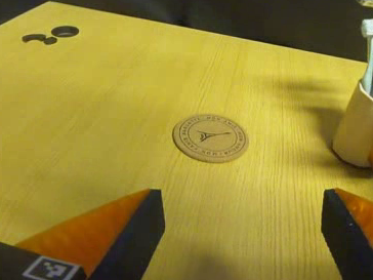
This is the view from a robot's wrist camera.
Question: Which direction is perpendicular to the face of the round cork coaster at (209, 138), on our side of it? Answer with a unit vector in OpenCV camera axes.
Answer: x=0.12, y=-0.70, z=-0.70

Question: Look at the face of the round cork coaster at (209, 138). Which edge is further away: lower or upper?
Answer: The upper edge

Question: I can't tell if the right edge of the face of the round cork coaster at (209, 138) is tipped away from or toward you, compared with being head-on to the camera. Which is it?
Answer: Away from me

